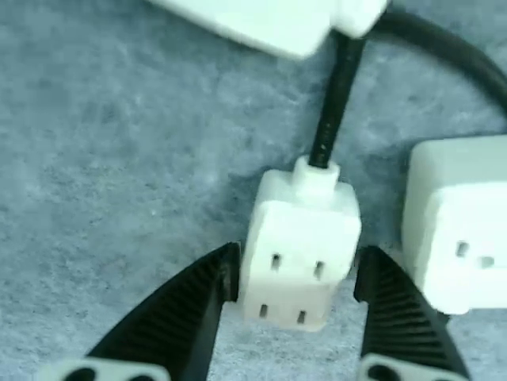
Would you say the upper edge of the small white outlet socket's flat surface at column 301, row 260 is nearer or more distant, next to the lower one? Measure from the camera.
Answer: nearer
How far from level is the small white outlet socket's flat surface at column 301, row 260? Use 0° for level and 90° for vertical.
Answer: 8 degrees
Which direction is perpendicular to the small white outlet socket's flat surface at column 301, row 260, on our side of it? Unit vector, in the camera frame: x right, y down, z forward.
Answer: x=-0.10, y=0.50, z=-0.86
